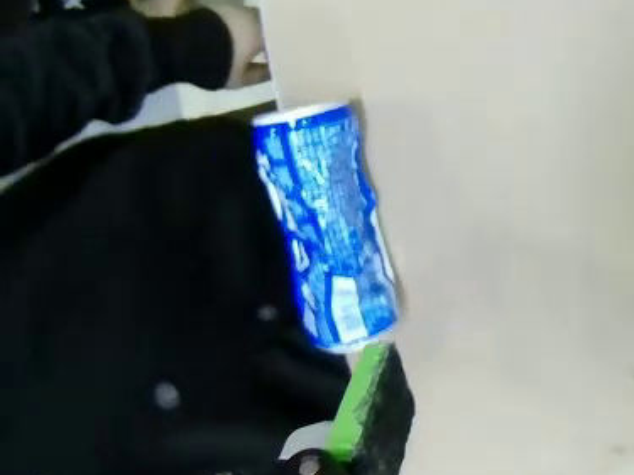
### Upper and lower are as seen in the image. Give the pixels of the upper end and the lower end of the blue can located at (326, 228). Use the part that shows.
(299, 106) and (359, 347)

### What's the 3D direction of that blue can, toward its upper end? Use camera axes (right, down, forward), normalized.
[-0.24, -0.92, -0.31]

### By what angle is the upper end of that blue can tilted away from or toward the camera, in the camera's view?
Toward by 18 deg

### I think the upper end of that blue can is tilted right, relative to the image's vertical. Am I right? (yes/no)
No

